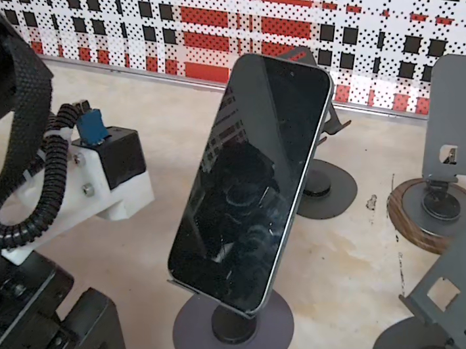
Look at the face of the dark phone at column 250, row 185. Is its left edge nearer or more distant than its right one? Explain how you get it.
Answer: Normal (right, down, forward): [-0.43, -0.20, -0.88]
Result: More distant.
